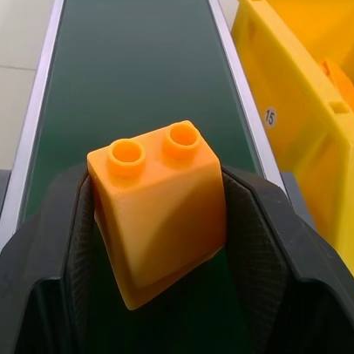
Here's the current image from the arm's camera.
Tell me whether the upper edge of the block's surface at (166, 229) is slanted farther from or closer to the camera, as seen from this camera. closer
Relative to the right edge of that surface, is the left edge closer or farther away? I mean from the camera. closer
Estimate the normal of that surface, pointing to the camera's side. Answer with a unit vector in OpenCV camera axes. (0.48, 0.37, -0.80)
